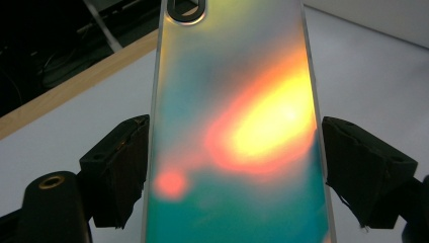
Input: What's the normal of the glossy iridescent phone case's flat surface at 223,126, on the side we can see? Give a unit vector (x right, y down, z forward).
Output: x=0.03, y=-0.27, z=-0.96
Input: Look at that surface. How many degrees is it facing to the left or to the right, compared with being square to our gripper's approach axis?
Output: right by 2°
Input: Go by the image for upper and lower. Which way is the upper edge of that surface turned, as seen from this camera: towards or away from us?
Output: away
